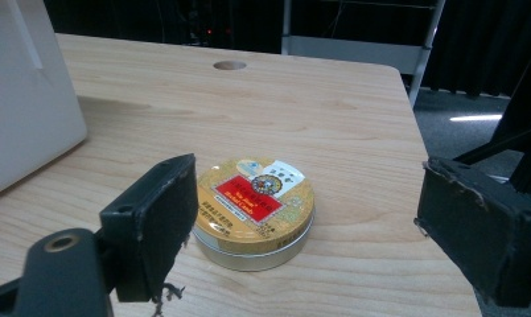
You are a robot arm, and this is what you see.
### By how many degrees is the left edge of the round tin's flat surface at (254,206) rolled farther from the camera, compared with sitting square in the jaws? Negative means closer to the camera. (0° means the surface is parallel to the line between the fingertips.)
-2

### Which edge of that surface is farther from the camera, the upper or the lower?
upper

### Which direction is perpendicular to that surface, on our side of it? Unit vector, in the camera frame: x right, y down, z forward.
x=0.02, y=-0.81, z=-0.58

